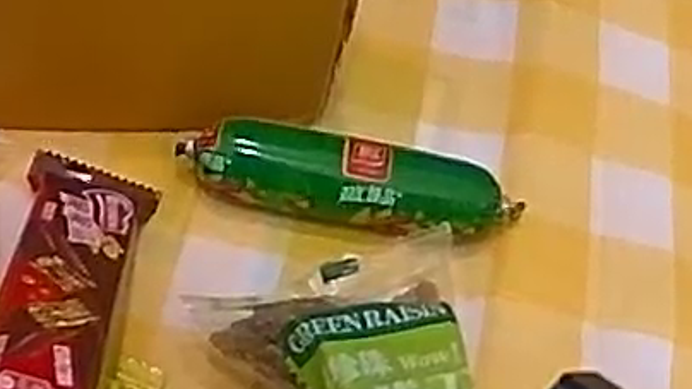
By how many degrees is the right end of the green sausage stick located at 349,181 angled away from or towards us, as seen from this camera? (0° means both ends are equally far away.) 5° away from us.
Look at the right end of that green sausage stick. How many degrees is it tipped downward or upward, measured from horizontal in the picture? 10° downward.
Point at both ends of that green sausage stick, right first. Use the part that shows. 521,210 and 177,151
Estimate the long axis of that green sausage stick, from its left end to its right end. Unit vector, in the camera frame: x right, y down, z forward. [0.98, 0.17, 0.08]
